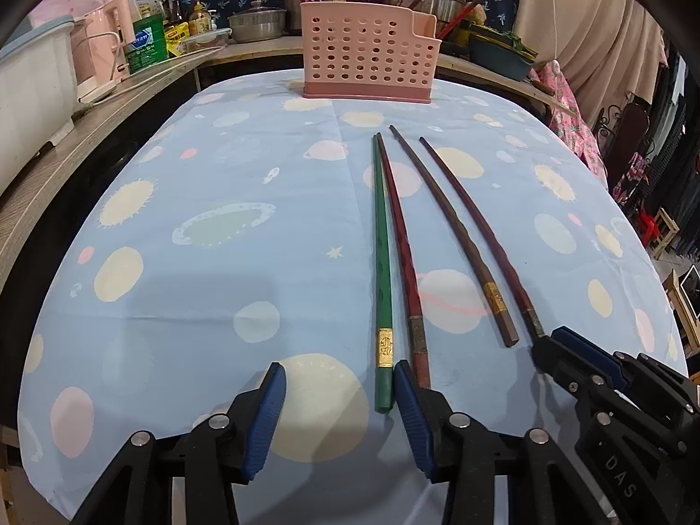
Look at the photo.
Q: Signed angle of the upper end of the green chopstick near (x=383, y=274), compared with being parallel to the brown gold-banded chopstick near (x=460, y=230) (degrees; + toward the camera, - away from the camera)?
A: -4
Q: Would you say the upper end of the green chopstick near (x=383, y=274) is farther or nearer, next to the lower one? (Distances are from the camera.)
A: farther
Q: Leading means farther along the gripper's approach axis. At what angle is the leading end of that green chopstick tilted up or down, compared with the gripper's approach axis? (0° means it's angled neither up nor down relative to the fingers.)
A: up by 43°
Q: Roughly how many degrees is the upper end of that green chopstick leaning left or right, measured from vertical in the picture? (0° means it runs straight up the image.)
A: left by 2°
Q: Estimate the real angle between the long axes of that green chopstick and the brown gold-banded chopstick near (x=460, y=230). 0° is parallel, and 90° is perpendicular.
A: 14°
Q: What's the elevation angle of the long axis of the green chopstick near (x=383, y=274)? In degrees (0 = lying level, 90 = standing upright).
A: 0°
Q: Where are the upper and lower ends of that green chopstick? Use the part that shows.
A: (x=374, y=135) and (x=383, y=413)
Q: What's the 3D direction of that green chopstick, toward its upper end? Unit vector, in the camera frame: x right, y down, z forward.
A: (0.04, -0.79, 0.62)
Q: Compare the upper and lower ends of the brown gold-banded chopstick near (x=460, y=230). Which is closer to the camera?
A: lower
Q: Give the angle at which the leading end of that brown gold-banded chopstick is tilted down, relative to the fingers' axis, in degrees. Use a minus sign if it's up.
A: -44
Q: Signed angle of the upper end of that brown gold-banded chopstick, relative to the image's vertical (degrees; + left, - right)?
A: 29
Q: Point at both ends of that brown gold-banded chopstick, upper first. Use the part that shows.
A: (x=390, y=125) and (x=513, y=345)
